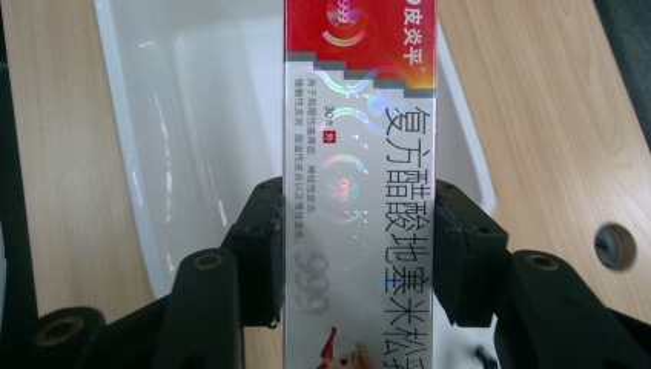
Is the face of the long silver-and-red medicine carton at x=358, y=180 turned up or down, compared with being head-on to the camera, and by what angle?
1° up
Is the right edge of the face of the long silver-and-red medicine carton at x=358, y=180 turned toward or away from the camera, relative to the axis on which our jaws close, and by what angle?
1° toward the camera
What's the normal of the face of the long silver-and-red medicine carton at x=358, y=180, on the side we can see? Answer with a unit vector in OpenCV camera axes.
[0.00, 0.00, -1.00]
